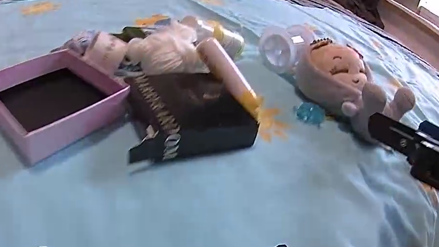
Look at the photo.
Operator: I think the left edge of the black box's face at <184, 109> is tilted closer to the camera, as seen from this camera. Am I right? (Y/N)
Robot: Y
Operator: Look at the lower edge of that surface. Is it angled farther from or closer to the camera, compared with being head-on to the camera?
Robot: Closer
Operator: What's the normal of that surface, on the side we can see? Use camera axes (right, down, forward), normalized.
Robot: [0.25, -0.80, -0.55]
